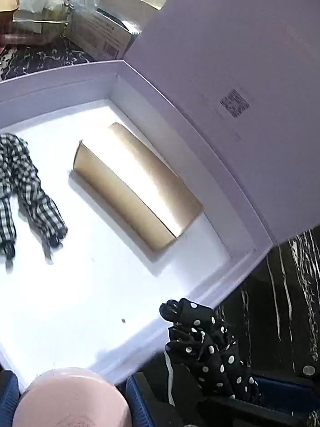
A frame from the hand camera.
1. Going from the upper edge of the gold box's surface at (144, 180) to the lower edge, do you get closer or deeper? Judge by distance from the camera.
closer
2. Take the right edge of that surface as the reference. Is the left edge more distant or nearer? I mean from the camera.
nearer
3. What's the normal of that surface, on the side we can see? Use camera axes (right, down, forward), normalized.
x=0.43, y=-0.40, z=-0.81
